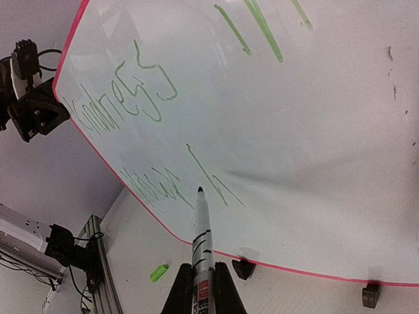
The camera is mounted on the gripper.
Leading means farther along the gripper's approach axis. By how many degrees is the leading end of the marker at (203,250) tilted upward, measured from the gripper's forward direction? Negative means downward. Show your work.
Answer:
Ends: upper (202,186); lower (203,313)
Axis, lower to upper (right, down, forward): x=-0.03, y=-0.39, z=0.92
Fingers: x=-0.02, y=-0.44, z=0.90
Result: -3
